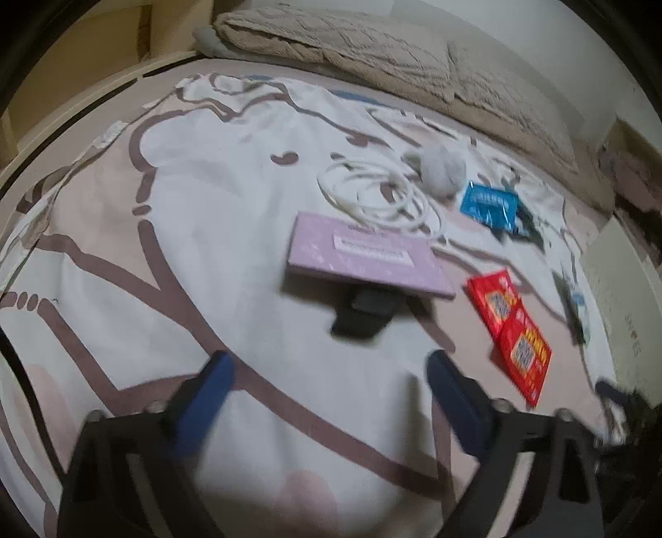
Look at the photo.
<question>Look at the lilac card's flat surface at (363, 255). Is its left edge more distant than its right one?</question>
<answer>nope</answer>
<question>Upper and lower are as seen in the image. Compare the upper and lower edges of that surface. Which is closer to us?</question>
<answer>lower</answer>
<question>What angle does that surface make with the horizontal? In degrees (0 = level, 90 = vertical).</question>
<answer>18 deg</answer>
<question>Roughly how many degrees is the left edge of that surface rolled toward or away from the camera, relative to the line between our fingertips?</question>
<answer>13 deg toward</answer>
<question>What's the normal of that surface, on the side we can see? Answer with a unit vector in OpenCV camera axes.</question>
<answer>x=0.24, y=-0.80, z=-0.55</answer>
